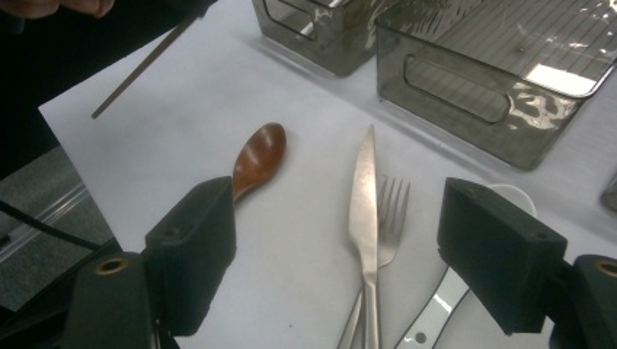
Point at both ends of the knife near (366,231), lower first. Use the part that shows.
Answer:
(370,348) and (362,126)
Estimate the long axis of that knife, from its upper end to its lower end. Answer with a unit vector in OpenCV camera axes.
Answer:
[-0.04, 0.89, -0.46]
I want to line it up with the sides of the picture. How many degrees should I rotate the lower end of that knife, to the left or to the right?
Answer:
Turn it 2 degrees left
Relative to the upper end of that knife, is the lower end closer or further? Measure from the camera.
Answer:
Closer
